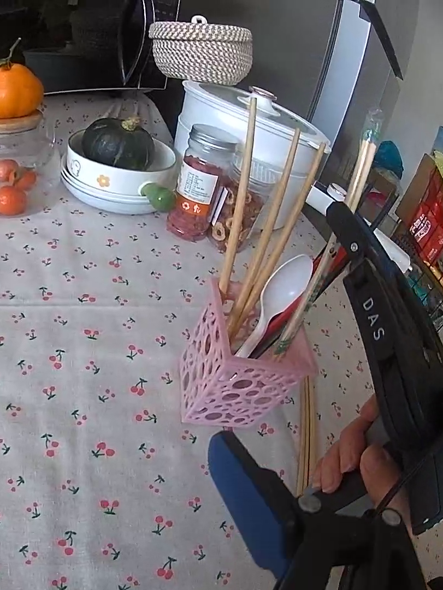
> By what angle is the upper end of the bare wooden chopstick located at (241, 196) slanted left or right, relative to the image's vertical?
Right by 10 degrees
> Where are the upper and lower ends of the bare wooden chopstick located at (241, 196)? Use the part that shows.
(253, 96) and (220, 296)
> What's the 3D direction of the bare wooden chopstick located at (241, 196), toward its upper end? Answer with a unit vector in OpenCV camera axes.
(0.25, -0.89, -0.38)
